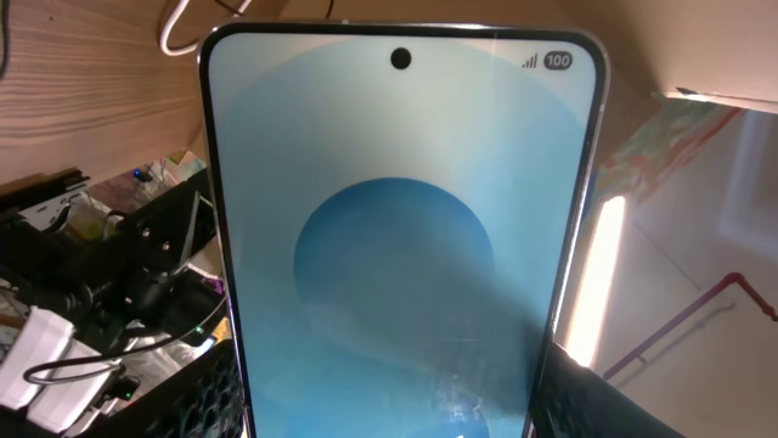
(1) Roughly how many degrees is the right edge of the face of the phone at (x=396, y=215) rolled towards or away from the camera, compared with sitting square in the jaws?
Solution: towards by 1 degree
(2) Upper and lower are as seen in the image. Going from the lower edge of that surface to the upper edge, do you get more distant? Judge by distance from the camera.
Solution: no
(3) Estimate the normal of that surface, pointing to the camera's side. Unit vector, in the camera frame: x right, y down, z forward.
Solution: x=-0.02, y=0.33, z=-0.94
